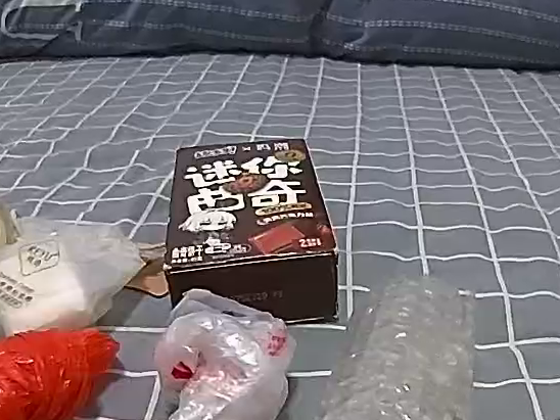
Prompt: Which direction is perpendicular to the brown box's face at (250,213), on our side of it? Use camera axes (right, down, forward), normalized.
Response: [-0.05, -0.87, -0.50]

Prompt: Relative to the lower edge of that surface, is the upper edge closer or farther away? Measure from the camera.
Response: farther away

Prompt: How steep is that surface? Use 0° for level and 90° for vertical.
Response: 3°

